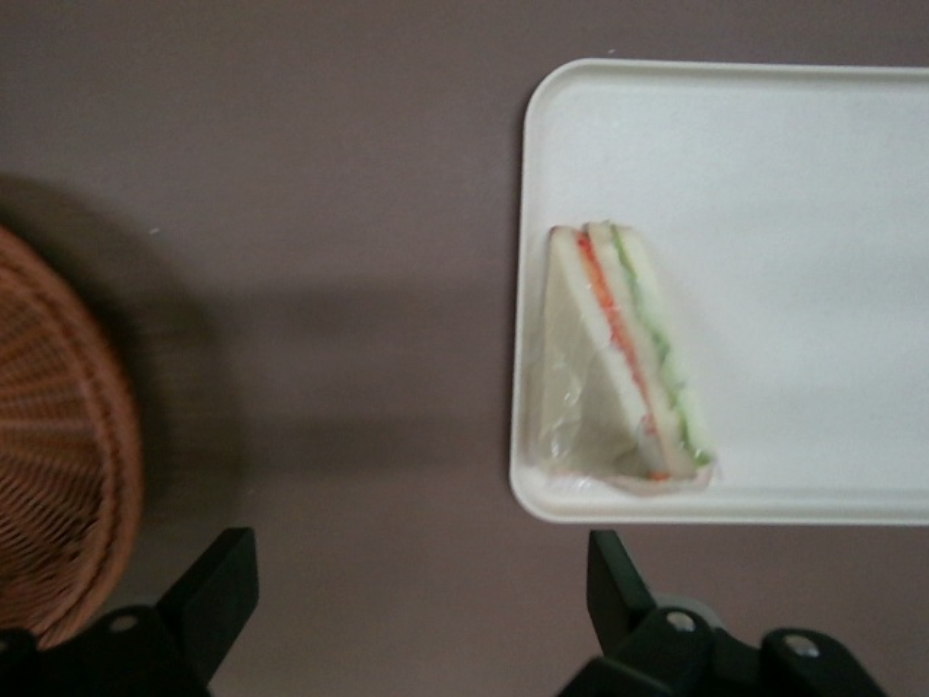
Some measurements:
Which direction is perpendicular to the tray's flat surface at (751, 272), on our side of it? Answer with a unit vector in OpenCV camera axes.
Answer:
x=0.00, y=0.21, z=-0.98
